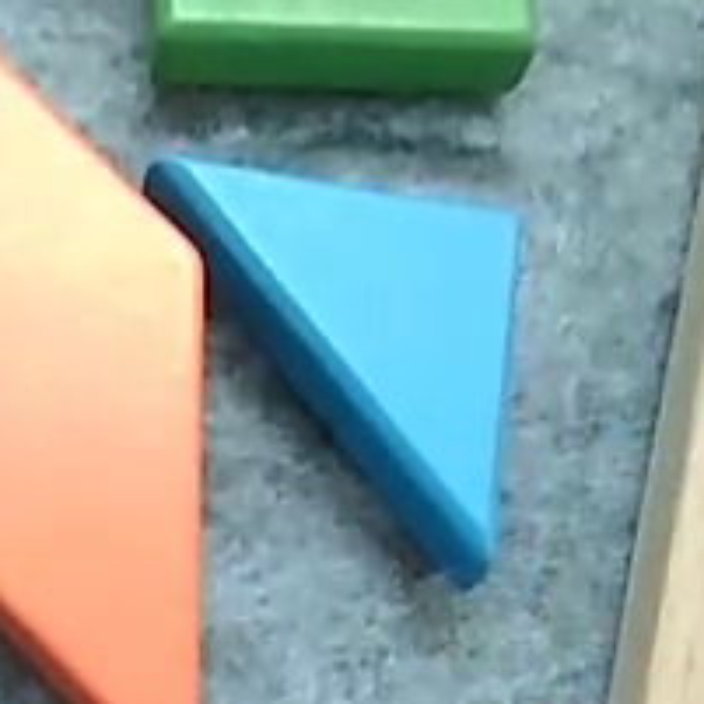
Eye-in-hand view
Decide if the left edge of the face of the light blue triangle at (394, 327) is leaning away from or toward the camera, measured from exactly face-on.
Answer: toward the camera
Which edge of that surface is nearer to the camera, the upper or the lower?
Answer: the lower edge
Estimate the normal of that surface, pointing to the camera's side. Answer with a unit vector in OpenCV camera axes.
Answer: [0.23, -0.43, -0.87]
